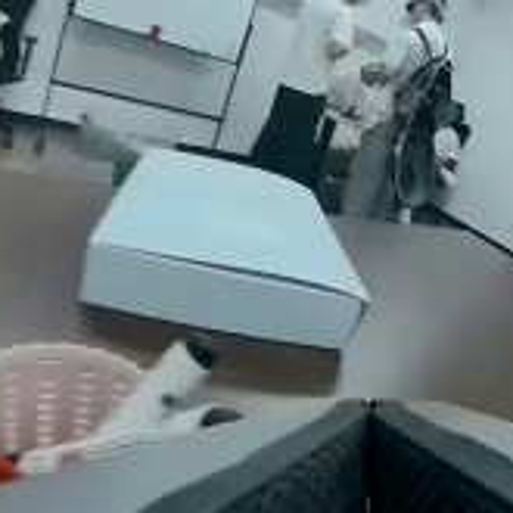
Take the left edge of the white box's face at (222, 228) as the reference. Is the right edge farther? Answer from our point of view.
yes
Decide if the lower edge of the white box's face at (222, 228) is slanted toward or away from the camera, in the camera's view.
toward
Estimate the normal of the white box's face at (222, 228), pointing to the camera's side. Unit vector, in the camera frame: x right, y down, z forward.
[0.26, -0.87, -0.42]
